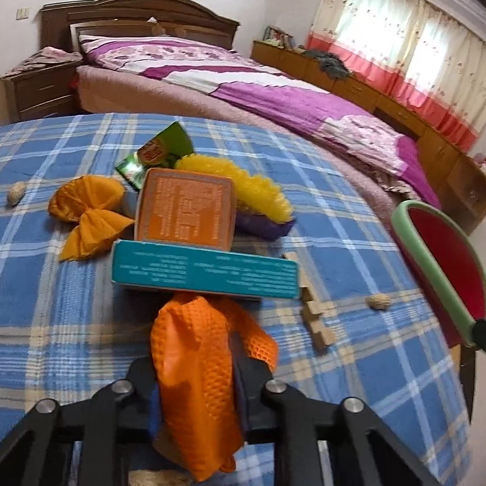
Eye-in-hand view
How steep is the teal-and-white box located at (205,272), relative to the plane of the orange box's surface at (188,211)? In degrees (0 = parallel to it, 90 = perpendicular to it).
0°
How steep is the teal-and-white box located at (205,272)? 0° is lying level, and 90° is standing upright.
1°
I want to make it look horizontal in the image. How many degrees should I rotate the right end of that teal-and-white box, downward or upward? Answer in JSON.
{"turn": "up", "degrees": 7}
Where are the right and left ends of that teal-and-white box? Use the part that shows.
(300,284) and (111,260)
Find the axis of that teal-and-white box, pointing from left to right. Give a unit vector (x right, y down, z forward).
(0.96, 0.15, 0.24)
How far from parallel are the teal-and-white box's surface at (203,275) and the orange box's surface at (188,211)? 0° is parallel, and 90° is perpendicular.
3°
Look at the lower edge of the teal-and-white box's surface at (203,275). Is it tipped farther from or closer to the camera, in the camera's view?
closer
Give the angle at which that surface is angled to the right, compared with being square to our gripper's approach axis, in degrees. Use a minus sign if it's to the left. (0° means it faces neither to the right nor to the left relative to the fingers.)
7
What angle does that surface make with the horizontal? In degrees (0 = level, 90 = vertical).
28°
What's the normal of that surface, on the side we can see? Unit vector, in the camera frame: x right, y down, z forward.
(0.28, -0.27, -0.92)
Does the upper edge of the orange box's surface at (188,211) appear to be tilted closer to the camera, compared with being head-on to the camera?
no
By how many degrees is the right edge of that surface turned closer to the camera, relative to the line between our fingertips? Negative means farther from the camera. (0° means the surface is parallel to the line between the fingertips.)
-6
